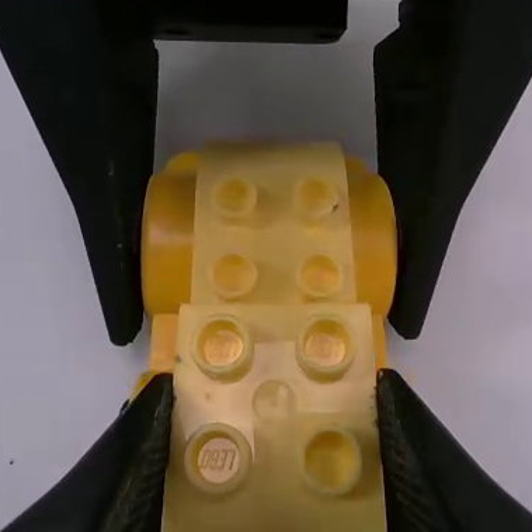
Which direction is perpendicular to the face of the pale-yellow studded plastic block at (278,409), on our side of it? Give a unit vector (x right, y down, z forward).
(-0.01, -0.37, -0.93)
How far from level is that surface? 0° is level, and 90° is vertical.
5 deg
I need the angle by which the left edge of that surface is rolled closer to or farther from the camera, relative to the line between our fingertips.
Closer by 1 deg
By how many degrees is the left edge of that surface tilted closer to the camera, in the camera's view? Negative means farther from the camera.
0
